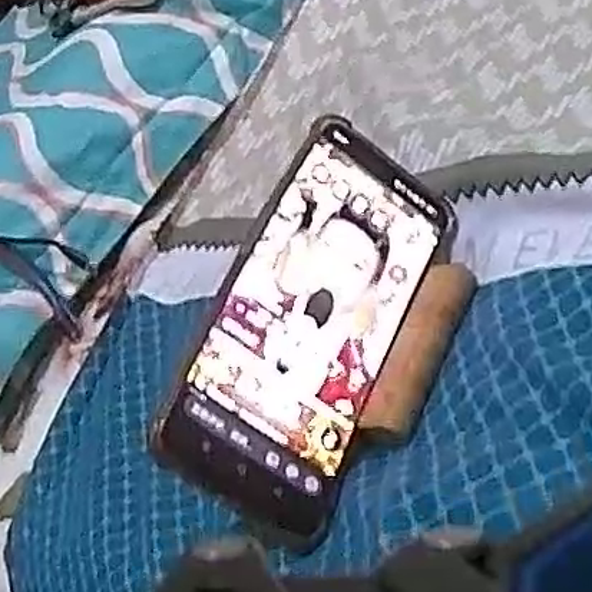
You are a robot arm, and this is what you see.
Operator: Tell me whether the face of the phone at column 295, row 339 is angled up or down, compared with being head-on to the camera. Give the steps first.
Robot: Normal (right, down, forward): x=0.31, y=-0.27, z=-0.91
Result: up
